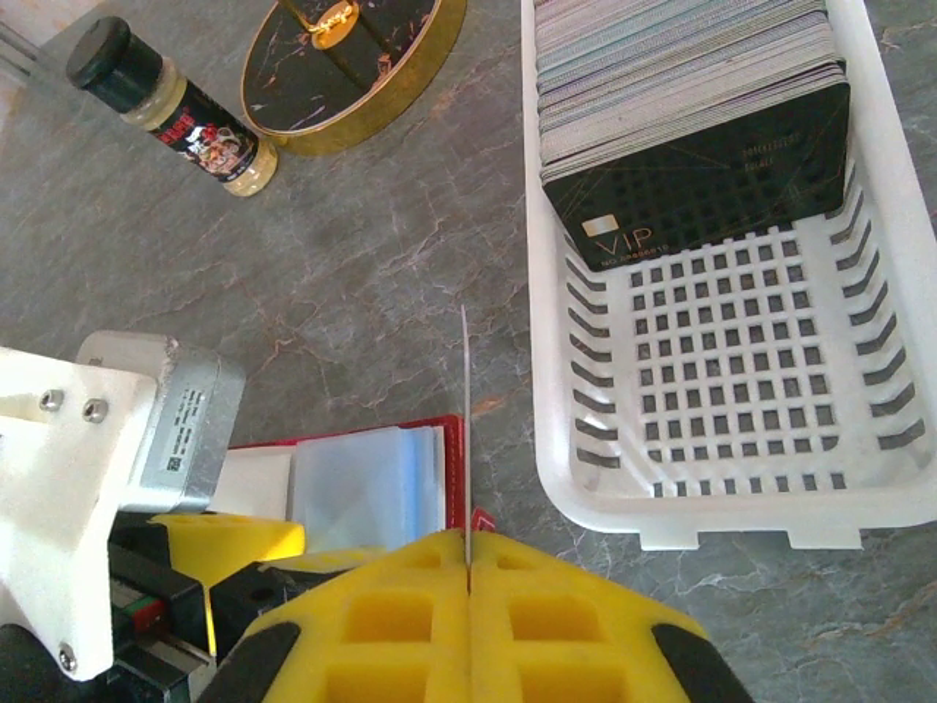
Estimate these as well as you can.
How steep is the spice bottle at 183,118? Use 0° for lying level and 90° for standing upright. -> 87 degrees
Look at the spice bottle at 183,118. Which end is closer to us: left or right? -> left
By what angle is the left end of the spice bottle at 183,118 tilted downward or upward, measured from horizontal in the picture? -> 36 degrees up
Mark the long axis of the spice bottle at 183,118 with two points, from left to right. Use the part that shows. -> 79,42 and 268,181
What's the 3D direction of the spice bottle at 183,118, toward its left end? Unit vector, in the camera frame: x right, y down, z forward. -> x=-0.50, y=-0.34, z=-0.79
